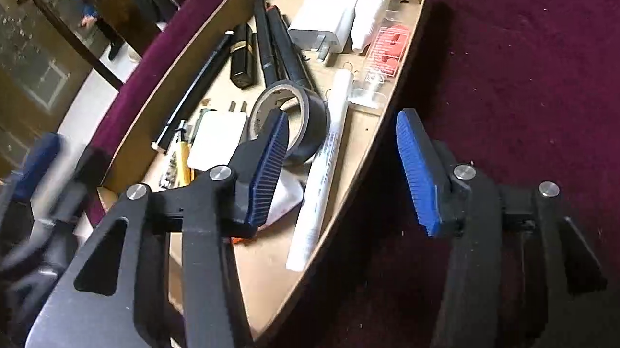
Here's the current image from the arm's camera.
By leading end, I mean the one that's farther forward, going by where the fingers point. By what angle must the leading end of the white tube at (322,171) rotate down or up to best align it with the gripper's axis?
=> turn it down by 36 degrees
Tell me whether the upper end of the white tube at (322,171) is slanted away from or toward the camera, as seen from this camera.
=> away from the camera
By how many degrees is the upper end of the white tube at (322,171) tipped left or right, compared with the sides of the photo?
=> right by 14 degrees
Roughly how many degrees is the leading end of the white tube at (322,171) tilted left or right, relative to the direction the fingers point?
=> right by 14 degrees
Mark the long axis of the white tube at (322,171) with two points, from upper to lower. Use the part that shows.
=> (347,69) and (296,271)
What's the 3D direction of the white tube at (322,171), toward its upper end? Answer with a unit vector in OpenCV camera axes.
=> [0.25, -0.95, 0.20]
